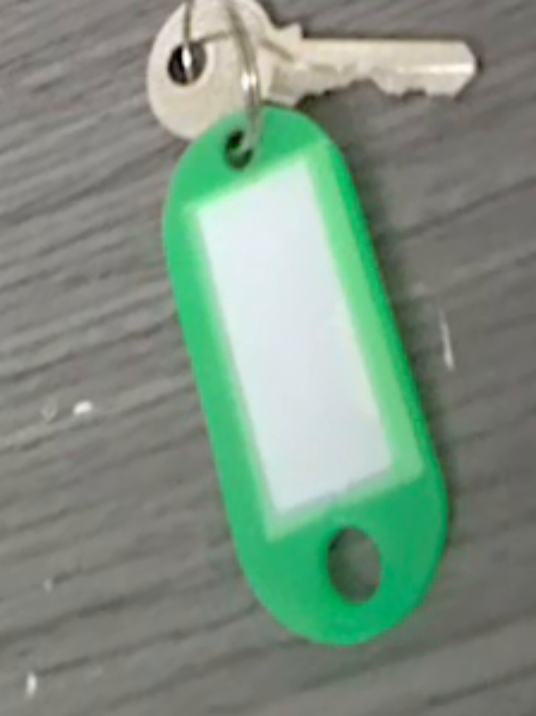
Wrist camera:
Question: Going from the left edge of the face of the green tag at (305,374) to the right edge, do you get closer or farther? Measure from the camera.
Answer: closer

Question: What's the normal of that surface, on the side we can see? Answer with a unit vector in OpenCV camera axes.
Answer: x=-0.48, y=-0.02, z=-0.88

